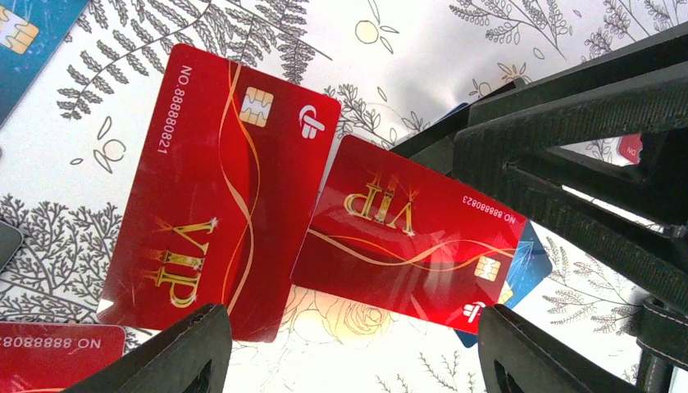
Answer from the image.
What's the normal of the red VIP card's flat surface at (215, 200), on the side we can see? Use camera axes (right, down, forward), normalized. [0.29, 0.08, -0.95]
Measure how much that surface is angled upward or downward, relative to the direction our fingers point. 20 degrees up
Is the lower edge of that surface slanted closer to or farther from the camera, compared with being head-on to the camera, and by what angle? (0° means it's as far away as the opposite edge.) 5 degrees farther
